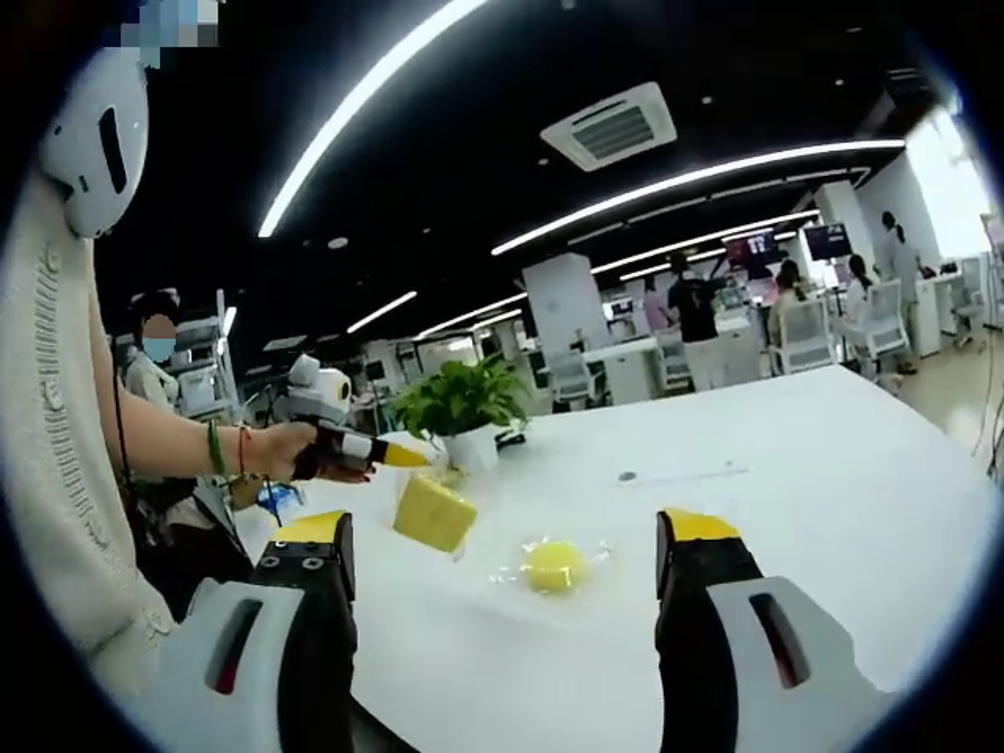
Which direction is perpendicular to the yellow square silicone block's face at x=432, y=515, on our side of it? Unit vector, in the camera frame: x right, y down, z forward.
x=0.09, y=-0.25, z=-0.96
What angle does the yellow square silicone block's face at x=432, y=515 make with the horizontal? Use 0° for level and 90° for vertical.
73 degrees
